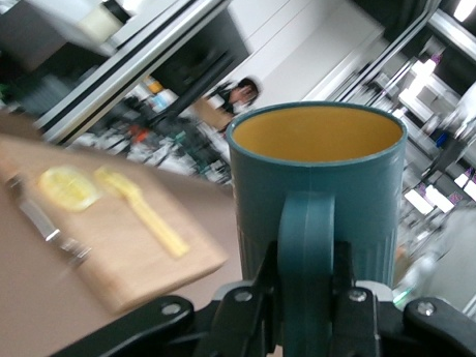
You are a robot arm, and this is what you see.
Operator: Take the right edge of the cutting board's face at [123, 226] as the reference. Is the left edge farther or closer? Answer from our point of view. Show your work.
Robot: Normal (right, down, forward): [0.70, -0.70, -0.13]
Result: closer
